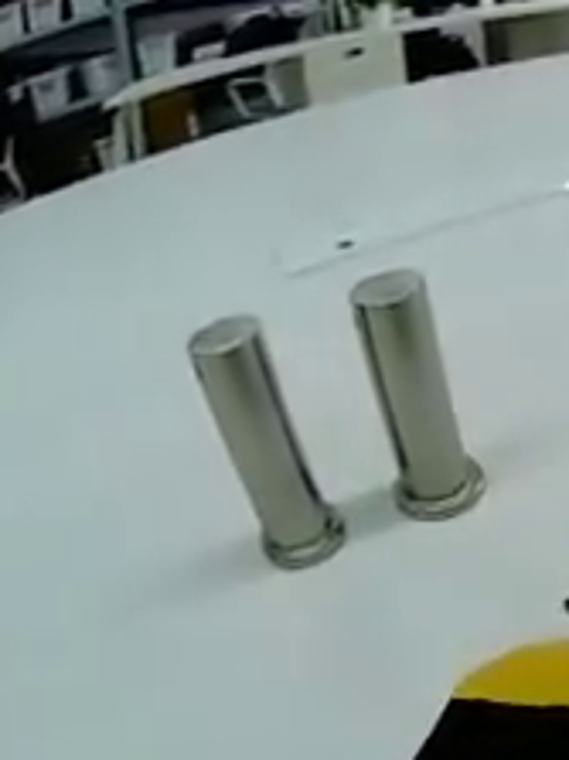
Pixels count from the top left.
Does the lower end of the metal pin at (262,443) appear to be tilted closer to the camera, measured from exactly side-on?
no
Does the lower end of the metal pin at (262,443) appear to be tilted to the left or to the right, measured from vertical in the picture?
right
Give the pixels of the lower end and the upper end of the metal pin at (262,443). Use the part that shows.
(312,563) and (220,319)
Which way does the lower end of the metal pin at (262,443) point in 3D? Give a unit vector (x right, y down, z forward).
x=0.27, y=0.86, z=0.44
